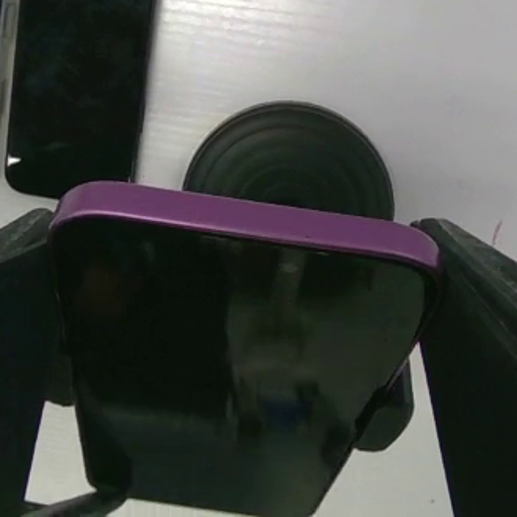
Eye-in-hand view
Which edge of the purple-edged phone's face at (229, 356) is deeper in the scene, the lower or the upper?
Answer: lower
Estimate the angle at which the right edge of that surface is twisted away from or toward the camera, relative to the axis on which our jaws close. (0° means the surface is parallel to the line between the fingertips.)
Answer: 3 degrees toward
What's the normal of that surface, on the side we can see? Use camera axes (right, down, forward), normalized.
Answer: (-0.05, 0.68, -0.73)
